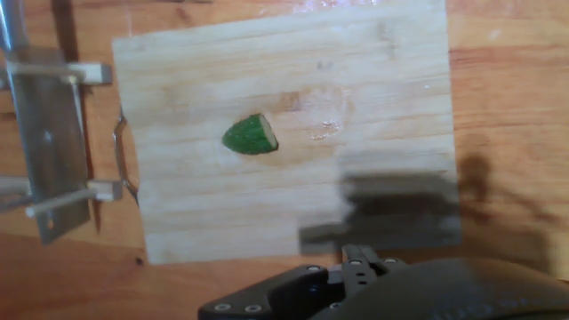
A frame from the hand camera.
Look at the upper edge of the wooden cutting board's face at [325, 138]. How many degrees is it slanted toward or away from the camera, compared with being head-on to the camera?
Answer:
Toward the camera by 5 degrees.
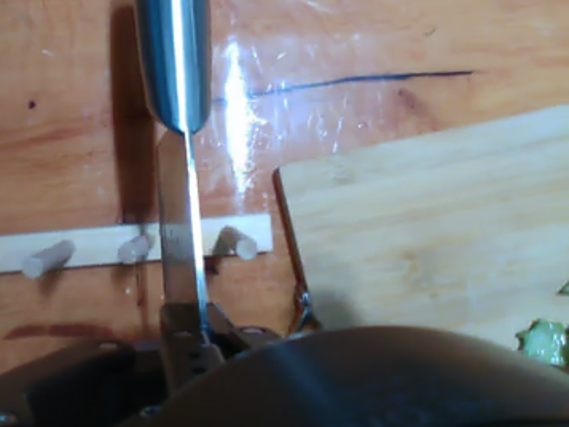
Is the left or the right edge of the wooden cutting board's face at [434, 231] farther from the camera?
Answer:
The right edge.
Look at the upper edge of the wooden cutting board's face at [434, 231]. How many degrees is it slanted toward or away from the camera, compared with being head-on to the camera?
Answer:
0 degrees.
